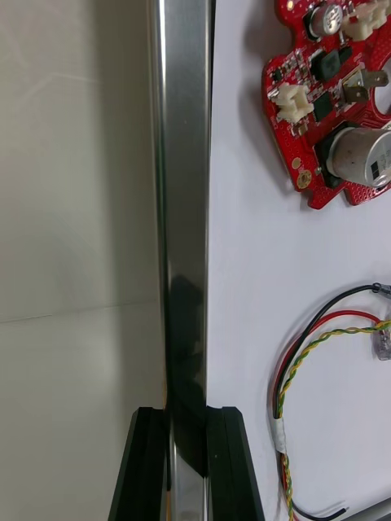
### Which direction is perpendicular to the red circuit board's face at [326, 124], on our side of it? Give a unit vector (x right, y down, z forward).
[0.36, 0.32, -0.88]

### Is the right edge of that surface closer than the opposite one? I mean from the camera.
No

